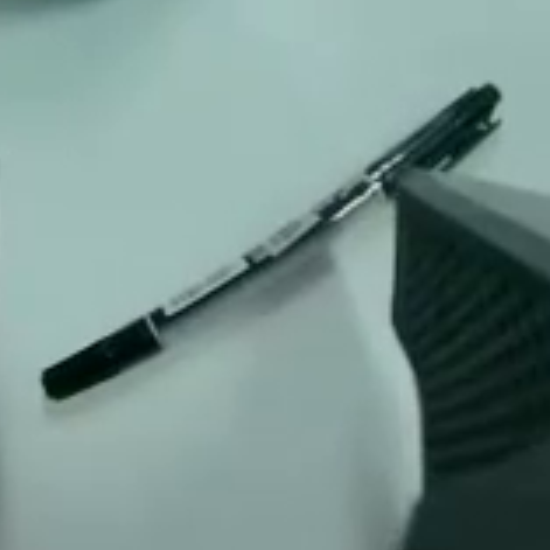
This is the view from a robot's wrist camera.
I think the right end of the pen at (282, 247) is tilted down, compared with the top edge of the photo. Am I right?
Nope
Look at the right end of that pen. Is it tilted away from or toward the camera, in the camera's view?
Away
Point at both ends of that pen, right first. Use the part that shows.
(494, 87) and (41, 382)
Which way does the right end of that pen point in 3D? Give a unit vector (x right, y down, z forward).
x=0.82, y=-0.54, z=0.19
